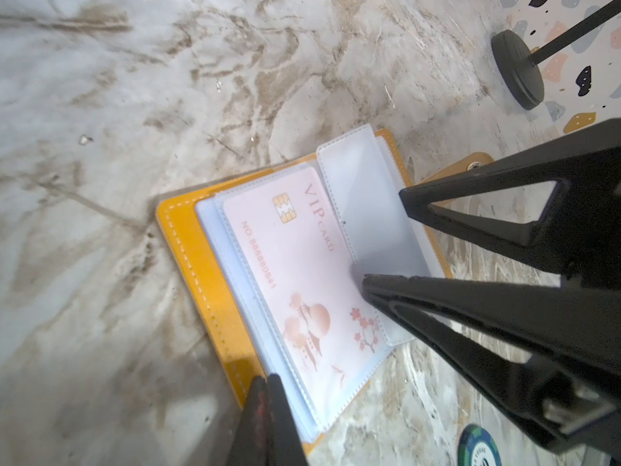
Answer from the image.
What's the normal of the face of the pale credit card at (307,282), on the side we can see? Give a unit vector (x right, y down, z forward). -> (0.62, -0.25, -0.74)
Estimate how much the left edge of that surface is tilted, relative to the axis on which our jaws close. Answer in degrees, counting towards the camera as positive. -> 29
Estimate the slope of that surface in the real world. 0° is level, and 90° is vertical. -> 2°
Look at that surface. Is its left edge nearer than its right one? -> yes
